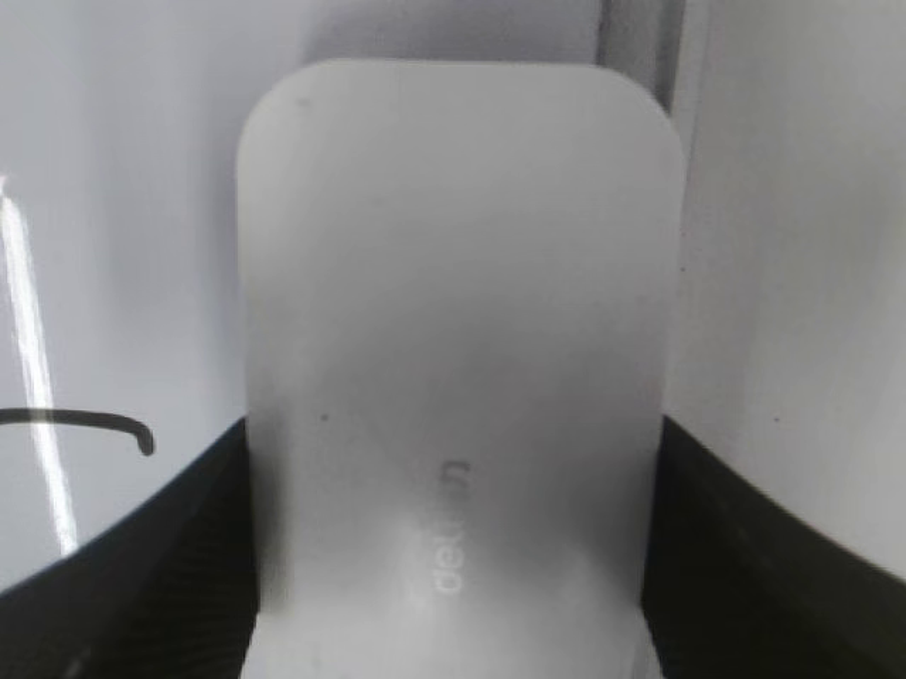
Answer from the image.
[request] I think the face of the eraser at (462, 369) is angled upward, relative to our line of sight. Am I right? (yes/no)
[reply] No.
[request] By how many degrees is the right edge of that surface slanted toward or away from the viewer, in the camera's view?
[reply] 1° away.
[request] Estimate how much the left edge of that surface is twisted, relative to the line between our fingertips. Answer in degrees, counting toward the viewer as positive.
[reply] -1
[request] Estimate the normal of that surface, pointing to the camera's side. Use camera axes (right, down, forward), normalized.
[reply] x=0.00, y=0.23, z=-0.97
